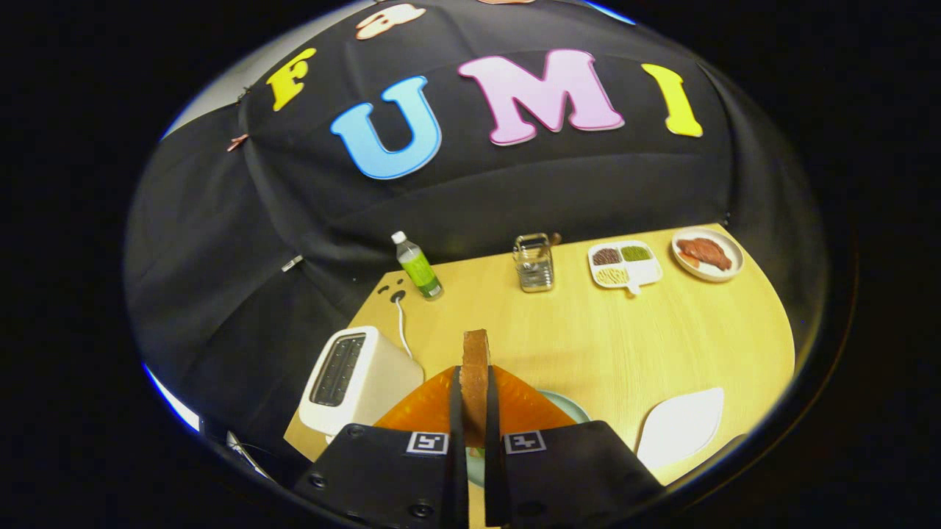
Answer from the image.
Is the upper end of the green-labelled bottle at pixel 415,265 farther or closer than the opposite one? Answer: closer
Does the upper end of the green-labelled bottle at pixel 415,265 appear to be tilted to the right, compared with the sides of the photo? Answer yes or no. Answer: no
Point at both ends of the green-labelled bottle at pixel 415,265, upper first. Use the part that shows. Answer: 395,232 and 436,298
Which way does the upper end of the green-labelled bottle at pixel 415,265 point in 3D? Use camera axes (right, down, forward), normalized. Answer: (-0.39, -0.85, -0.36)
